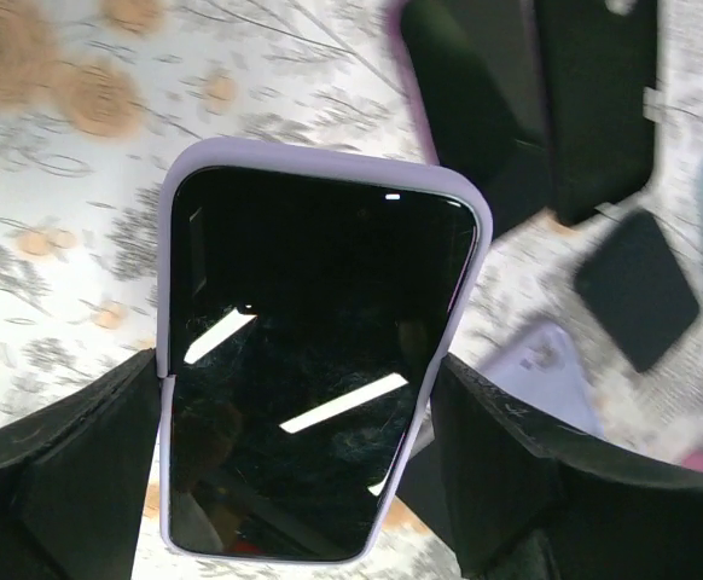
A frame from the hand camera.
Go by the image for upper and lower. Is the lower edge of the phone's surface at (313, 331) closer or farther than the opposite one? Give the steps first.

Normal (right, down, forward): (0.09, 0.49, -0.87)
Result: farther

